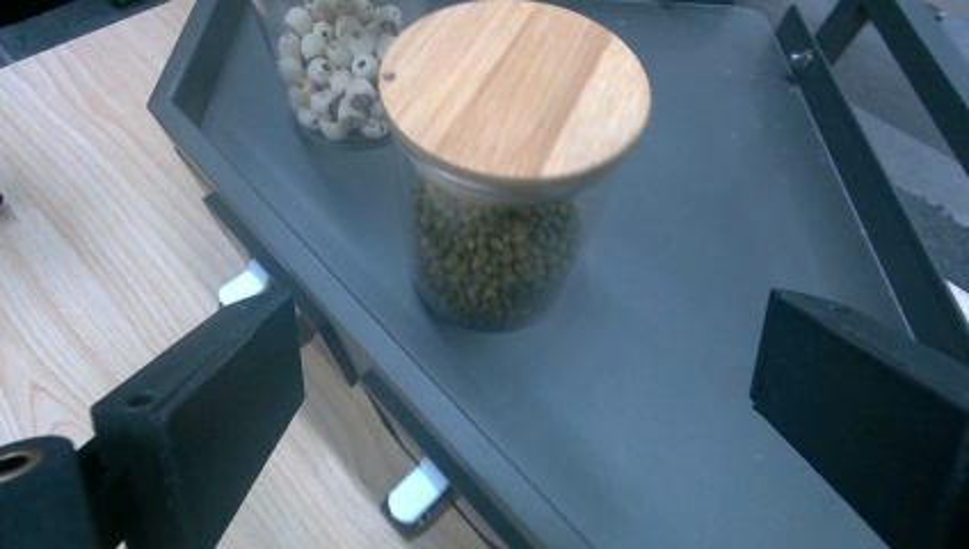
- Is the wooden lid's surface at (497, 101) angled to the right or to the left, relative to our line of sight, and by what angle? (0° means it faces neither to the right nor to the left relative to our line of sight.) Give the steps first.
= Normal (right, down, forward): x=0.05, y=-0.48, z=-0.88
Result: 6° right.
